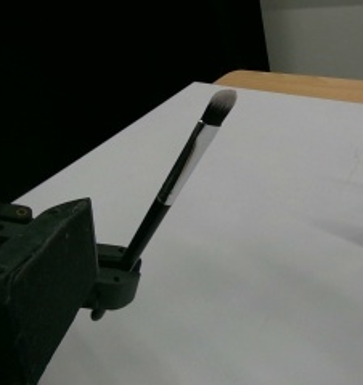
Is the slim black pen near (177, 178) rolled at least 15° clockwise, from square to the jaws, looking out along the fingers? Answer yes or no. Yes.
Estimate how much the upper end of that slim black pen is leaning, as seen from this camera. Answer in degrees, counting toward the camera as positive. 37
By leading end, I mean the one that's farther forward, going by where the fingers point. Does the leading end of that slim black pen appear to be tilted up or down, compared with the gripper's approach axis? Down.
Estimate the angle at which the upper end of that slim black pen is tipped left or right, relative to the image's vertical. Right by 31°.
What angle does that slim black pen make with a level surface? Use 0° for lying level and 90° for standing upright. 45°.
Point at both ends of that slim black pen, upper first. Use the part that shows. (231, 88) and (123, 268)
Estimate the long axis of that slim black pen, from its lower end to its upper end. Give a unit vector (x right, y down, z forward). x=0.43, y=-0.69, z=-0.58
